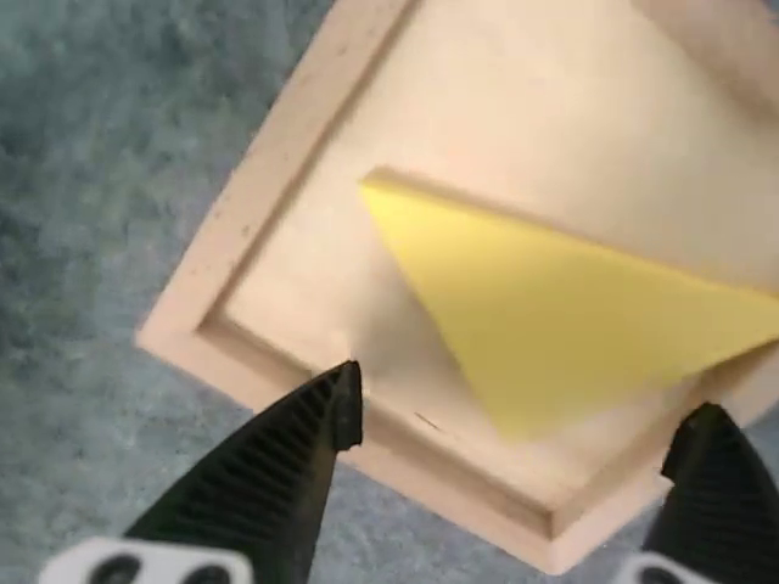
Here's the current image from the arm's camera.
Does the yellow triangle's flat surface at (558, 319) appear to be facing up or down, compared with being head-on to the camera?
Down
